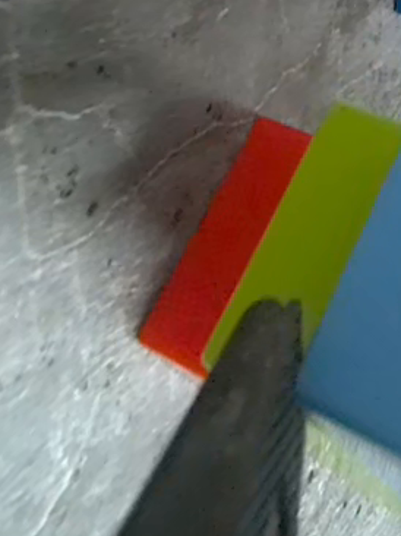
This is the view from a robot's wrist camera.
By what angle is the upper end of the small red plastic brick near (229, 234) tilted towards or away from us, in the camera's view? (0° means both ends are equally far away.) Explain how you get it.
Ends: upper (289, 122); lower (163, 357)
Axis, lower to upper (right, down, forward): (0.50, -0.86, 0.10)
Result: 8 degrees away from us
